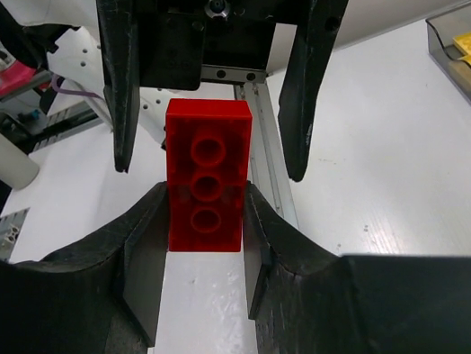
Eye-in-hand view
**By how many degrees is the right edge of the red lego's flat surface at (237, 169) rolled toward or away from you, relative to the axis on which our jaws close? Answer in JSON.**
{"direction": "away", "degrees": 2}

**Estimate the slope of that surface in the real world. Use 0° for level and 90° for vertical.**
71 deg.

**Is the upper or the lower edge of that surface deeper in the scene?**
Lower.

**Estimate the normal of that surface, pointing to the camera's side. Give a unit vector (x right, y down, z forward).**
[0.07, 0.48, -0.88]

